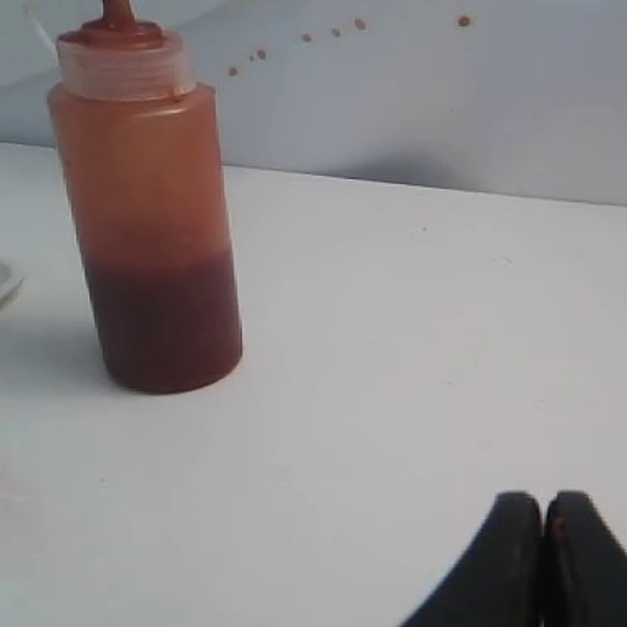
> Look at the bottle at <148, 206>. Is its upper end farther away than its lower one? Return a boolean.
False
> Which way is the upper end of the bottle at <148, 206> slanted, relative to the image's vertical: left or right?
Left.
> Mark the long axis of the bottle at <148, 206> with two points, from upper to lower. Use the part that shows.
<112, 0> and <181, 391>
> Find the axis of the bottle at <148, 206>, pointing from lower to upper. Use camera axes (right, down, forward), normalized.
[-0.05, -0.88, -0.47]
